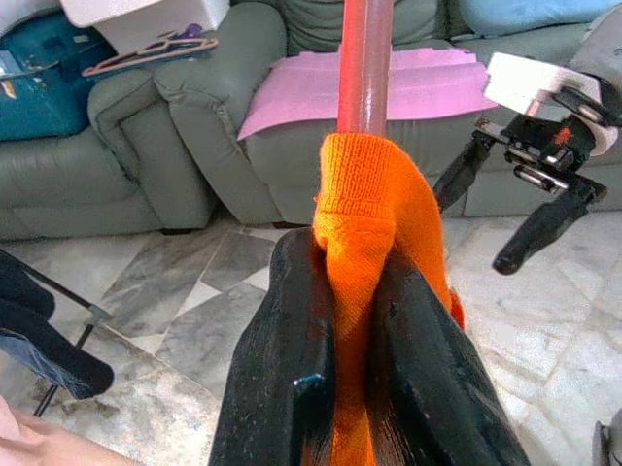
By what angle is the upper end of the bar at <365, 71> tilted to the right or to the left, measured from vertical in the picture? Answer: 4° right
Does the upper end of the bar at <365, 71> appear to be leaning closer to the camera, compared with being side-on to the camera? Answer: No
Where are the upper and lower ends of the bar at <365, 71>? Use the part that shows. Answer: <370, 0> and <360, 135>
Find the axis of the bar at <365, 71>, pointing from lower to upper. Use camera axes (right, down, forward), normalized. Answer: [0.09, -0.99, 0.09]
